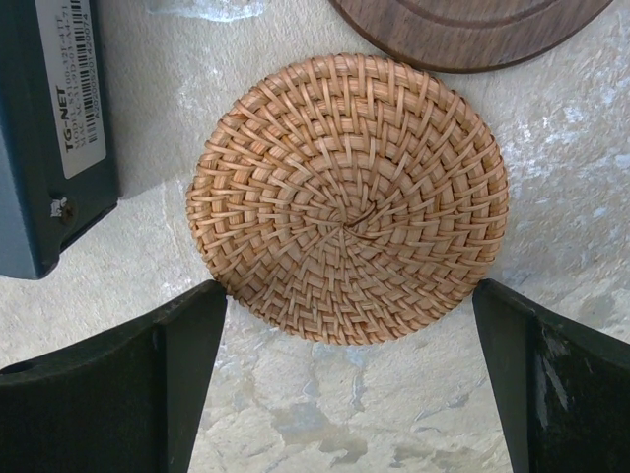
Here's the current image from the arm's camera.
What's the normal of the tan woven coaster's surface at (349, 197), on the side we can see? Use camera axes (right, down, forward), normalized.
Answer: [-0.10, 0.43, -0.90]
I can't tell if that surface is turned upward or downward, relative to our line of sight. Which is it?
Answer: down
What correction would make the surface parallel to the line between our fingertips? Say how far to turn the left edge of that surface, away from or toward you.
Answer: turn it toward me by 1 deg
